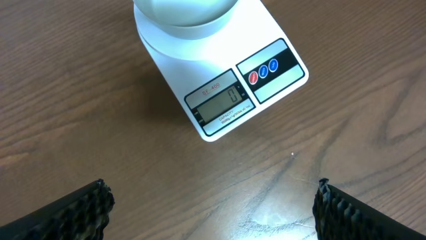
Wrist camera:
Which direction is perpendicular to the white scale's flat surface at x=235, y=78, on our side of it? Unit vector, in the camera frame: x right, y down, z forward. [0.02, -0.06, -1.00]
